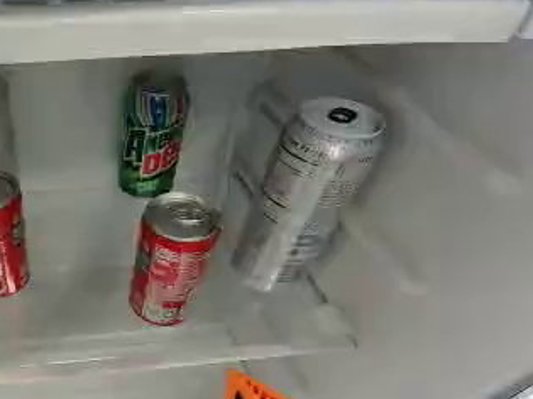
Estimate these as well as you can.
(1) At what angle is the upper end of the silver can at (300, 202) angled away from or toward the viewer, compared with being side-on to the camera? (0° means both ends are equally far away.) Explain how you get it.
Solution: Ends: upper (357, 102); lower (251, 286)
Axis, lower to upper (right, down, forward): [0.33, -0.78, -0.53]
Result: 32 degrees toward
